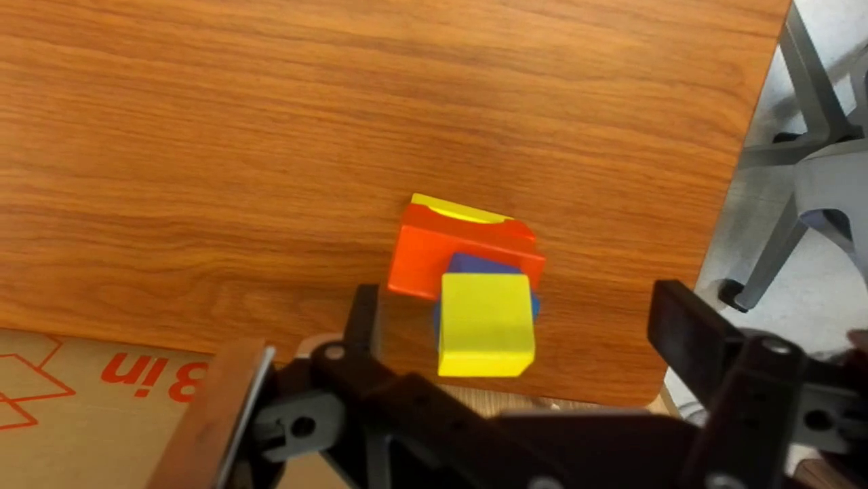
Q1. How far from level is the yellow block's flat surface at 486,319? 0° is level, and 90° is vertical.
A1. 46 degrees

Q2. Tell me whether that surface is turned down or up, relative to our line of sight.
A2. Up

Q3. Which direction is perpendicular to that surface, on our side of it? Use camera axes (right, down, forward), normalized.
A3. x=0.04, y=-0.48, z=-0.88

